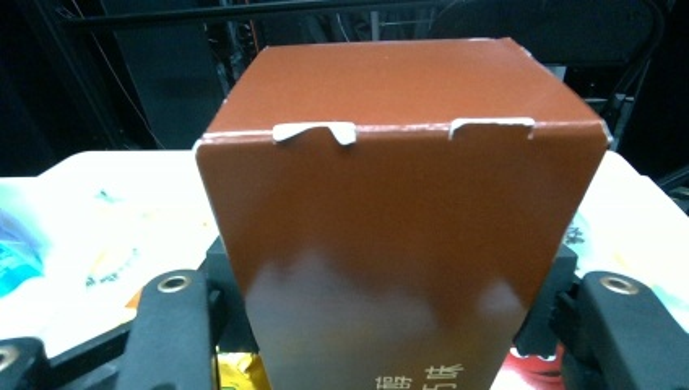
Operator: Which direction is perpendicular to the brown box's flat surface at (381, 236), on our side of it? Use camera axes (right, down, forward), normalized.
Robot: (0.00, 0.60, -0.80)
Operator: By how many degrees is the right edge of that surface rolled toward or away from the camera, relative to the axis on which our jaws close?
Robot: 0 deg.
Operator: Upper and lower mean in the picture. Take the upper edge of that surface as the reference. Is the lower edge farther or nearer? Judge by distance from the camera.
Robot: Farther.
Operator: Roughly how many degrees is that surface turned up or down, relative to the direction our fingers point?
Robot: Down by 19 deg.
